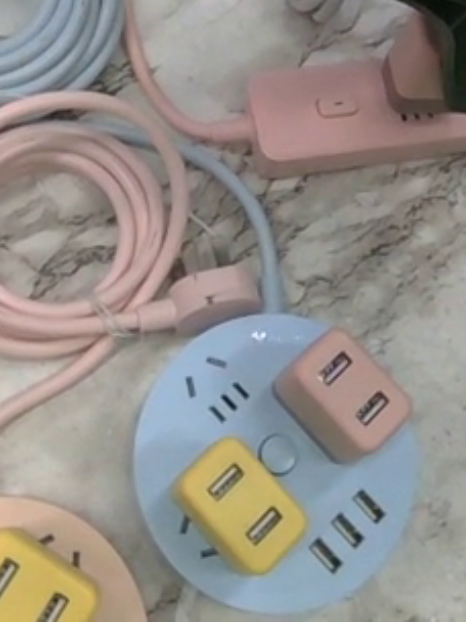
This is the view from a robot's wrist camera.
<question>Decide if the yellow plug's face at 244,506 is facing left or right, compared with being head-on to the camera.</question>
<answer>right</answer>
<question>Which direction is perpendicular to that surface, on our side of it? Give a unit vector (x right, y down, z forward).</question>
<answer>(0.15, -0.24, -0.96)</answer>
